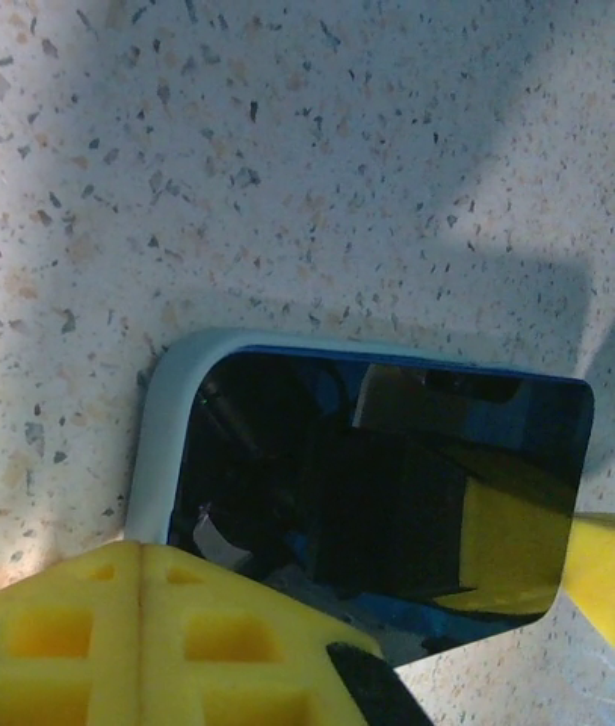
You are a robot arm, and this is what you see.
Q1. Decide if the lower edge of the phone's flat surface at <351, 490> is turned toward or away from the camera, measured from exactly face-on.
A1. Away.

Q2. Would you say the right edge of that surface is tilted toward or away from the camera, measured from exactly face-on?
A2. Away.

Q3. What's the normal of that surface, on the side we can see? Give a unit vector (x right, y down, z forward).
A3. x=0.71, y=0.13, z=-0.69

